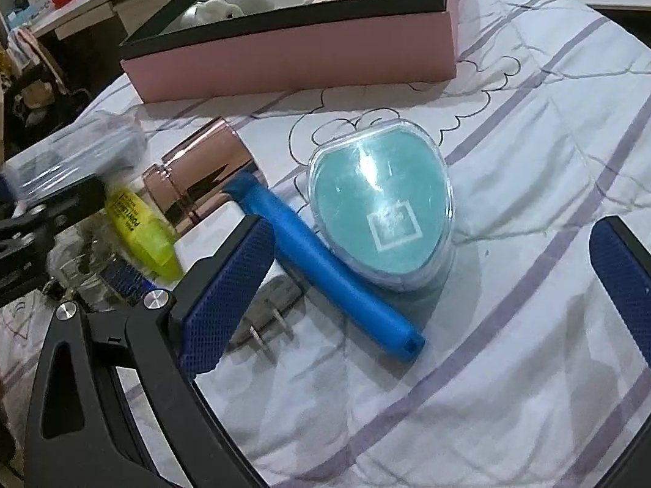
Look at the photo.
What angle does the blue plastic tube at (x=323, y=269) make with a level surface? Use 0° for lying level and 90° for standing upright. 1°.
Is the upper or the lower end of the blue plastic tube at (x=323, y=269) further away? The upper end.
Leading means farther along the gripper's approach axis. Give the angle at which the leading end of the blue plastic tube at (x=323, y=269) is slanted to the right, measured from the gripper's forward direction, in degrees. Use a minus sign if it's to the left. -49
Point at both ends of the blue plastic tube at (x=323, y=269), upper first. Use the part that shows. (x=238, y=172) and (x=418, y=355)
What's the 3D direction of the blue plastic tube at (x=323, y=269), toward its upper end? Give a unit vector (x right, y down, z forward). (-0.57, -0.57, 0.59)
